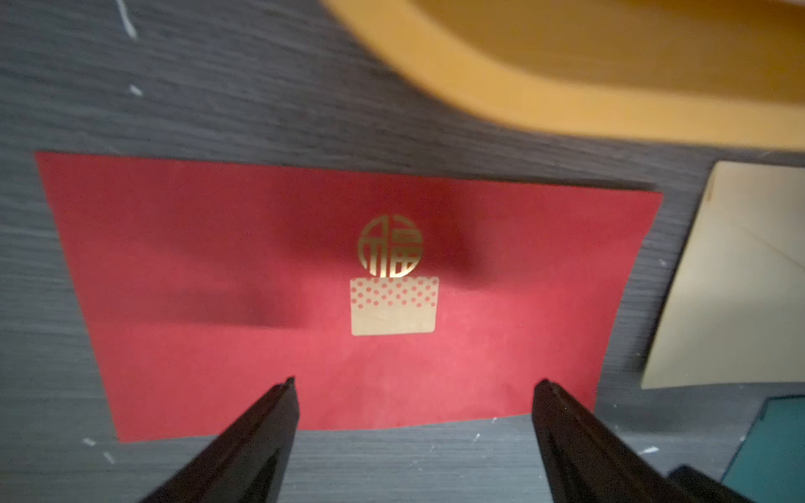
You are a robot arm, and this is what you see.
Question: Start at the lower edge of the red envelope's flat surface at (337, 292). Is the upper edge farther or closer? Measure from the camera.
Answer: Closer.

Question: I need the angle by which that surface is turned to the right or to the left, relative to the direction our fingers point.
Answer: 7° to the right.

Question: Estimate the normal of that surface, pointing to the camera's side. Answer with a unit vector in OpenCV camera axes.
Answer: (0.11, 0.36, -0.93)

